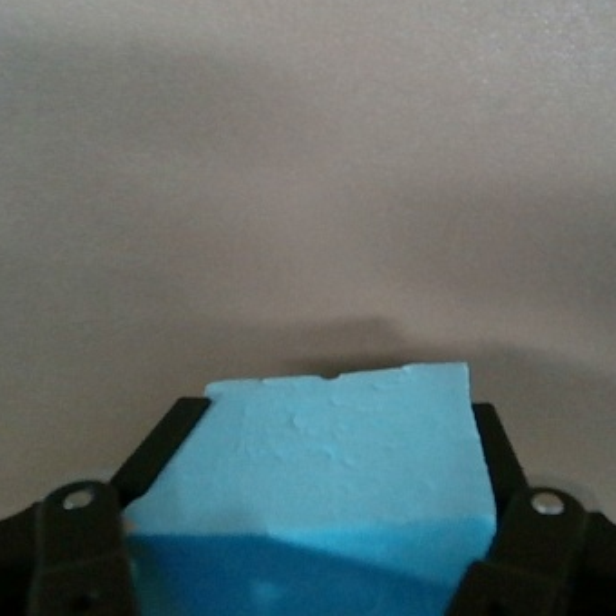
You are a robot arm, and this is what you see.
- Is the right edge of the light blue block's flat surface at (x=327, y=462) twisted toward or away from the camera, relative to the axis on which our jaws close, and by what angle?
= 2° toward.
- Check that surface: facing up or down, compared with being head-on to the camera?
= Up.
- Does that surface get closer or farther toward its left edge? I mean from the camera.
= Farther.
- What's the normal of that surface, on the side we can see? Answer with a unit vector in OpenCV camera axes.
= x=-0.09, y=-0.93, z=-0.36
